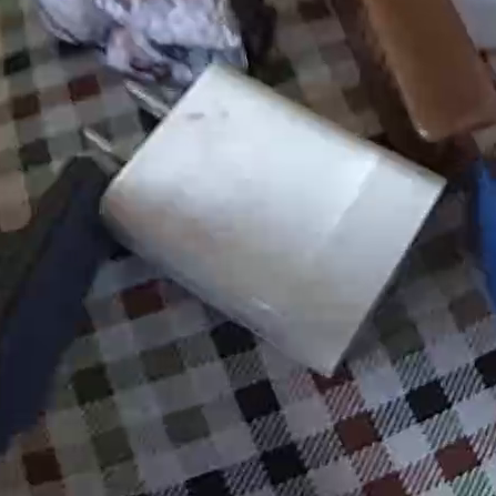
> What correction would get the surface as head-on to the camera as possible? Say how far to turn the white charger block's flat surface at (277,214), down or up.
turn it down by 17°
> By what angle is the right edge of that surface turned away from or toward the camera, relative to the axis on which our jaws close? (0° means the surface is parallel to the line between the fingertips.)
toward the camera by 4°
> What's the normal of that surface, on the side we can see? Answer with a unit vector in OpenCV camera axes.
[-0.10, -0.24, -0.97]
